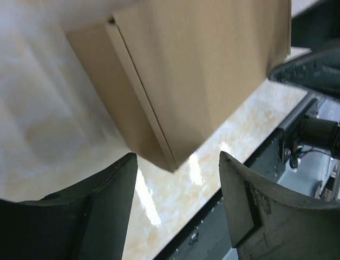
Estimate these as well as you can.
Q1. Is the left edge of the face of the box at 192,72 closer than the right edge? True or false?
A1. True.

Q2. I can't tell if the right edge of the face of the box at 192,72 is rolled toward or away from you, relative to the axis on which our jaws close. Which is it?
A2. Away from me.

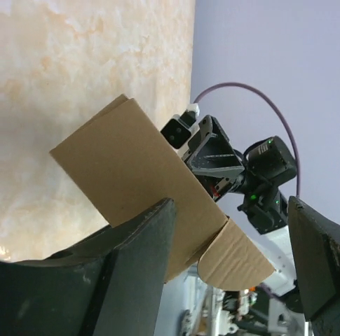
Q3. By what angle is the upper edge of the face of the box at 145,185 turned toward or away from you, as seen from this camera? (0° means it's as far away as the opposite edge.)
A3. Toward me by 8 degrees.

